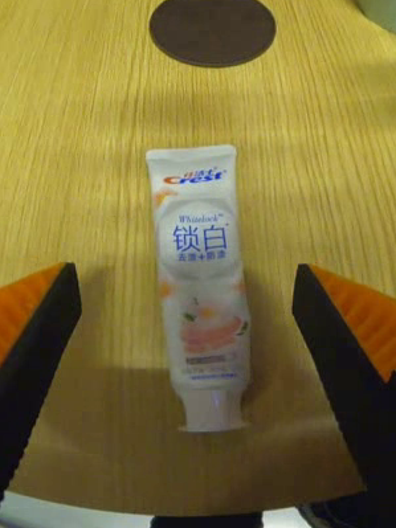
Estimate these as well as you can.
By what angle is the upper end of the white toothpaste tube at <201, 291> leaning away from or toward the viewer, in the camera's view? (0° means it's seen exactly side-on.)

Away by 7 degrees

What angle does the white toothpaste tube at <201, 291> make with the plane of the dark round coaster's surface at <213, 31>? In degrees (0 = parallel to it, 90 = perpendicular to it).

1 degree

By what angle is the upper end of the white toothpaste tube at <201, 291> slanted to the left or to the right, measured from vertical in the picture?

Left by 5 degrees

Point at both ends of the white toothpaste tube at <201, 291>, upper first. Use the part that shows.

<190, 147> and <213, 432>

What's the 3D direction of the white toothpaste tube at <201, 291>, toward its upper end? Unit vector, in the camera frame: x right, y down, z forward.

(-0.07, -0.98, 0.18)

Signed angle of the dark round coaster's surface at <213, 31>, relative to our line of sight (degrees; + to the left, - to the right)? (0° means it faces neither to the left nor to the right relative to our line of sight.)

-2

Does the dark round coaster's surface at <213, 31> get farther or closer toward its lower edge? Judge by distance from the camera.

Closer

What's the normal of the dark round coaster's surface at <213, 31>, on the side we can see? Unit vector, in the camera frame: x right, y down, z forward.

(0.00, -0.20, -0.98)

